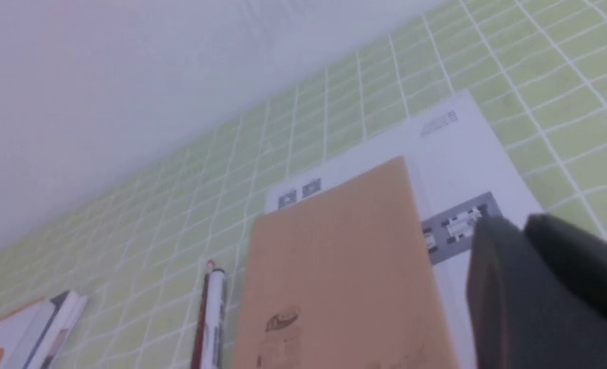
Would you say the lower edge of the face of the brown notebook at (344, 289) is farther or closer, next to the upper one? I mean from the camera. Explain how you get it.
Normal (right, down, forward): [-0.50, -0.72, -0.48]
Result: closer

